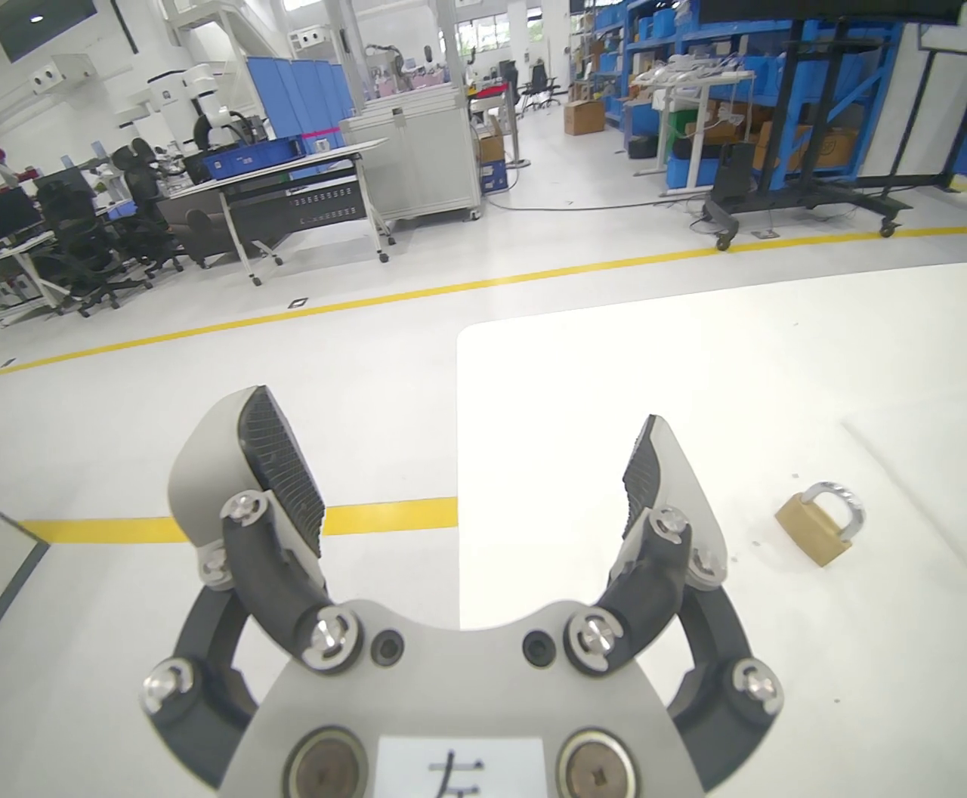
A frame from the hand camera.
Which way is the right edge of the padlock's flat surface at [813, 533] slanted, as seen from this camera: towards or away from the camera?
Towards
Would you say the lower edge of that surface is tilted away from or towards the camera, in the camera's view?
Away
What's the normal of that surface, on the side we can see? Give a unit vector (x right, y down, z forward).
(-0.93, 0.29, -0.23)
